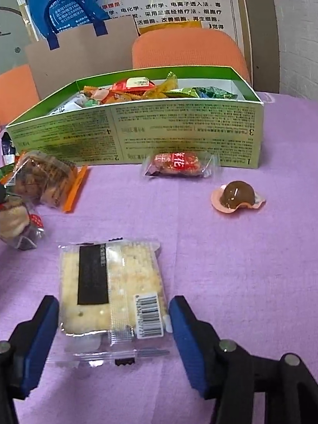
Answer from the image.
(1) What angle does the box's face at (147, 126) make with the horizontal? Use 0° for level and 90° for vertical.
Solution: 90 degrees
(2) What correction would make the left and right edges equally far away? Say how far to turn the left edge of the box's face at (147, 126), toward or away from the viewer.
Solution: turn it 12 degrees toward the viewer
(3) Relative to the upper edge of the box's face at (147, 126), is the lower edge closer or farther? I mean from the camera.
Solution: farther
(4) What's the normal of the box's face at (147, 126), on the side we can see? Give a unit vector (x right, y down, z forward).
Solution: x=-0.17, y=0.70, z=-0.70
